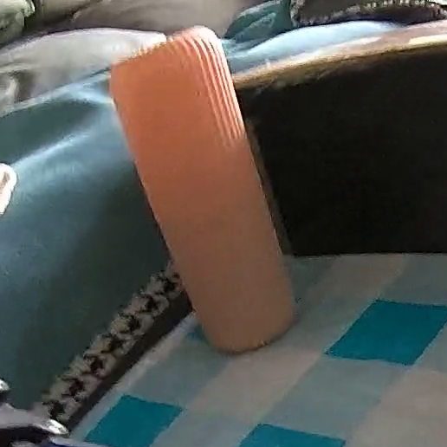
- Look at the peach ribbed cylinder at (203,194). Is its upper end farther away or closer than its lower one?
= closer
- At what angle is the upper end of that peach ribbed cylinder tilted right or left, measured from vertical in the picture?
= left by 22°
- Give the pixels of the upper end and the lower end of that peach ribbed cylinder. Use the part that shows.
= (145,48) and (267,342)
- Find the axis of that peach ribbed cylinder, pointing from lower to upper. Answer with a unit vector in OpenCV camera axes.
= [-0.38, -0.87, -0.31]
